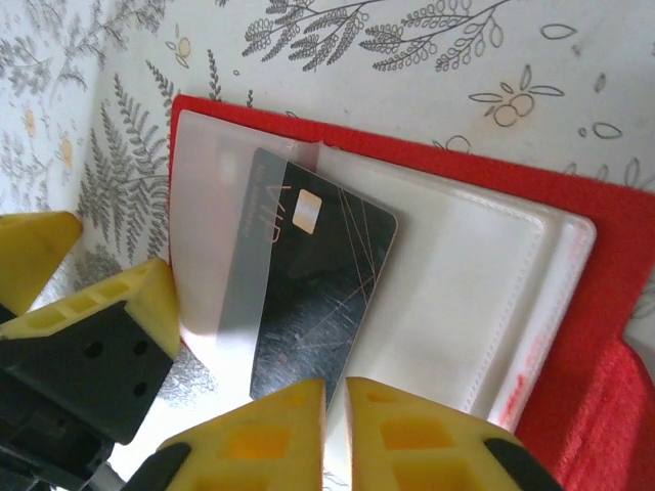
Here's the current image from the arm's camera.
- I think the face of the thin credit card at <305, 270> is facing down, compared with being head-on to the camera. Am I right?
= Yes
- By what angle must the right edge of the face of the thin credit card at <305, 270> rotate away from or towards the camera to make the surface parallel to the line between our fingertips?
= Turn it 37° away from the camera
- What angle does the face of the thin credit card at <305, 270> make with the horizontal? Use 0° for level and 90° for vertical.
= 2°
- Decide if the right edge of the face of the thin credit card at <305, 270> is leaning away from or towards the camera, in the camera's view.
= Towards the camera
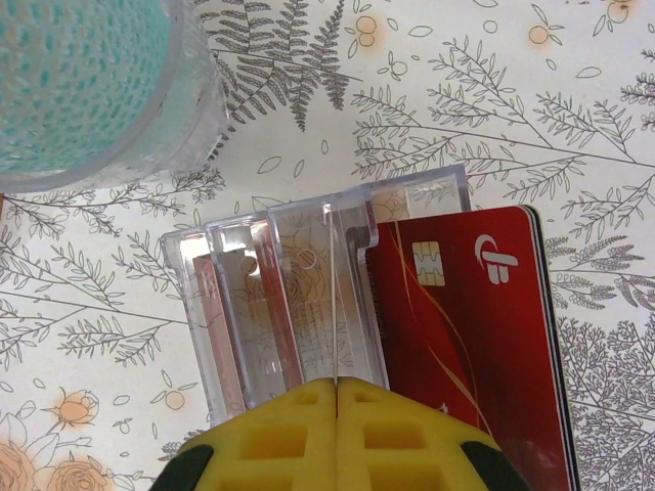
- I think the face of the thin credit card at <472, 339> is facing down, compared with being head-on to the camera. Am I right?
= Yes
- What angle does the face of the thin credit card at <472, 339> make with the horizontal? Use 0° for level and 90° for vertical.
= 55°
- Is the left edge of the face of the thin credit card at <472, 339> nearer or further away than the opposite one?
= Further away
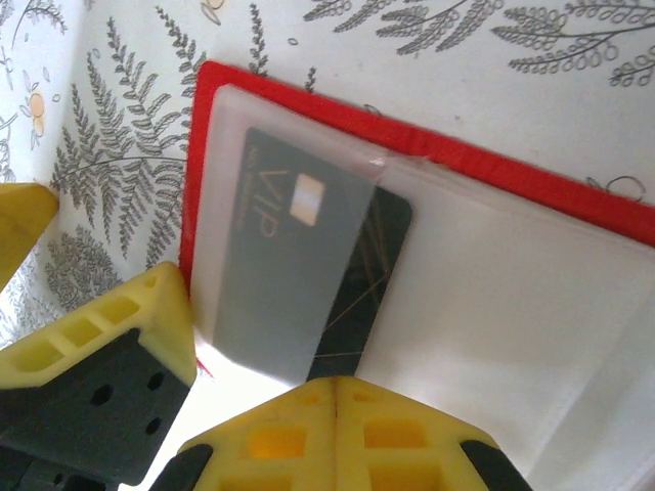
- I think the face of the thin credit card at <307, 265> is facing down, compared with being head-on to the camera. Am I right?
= Yes
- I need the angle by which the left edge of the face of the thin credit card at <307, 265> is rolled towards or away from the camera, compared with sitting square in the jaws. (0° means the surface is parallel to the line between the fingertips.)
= 32° away from the camera
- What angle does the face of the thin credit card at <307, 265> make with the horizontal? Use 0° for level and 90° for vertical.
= 2°
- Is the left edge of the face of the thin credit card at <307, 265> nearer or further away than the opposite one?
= Further away
